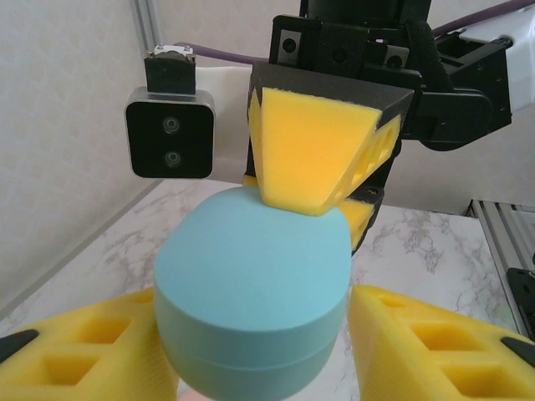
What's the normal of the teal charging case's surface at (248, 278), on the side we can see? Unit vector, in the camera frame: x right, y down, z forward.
x=0.07, y=-0.84, z=-0.54
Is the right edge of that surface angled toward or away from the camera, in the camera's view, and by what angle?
3° away from the camera
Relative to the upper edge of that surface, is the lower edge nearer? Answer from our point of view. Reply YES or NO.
YES
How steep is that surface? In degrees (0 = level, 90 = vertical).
6°
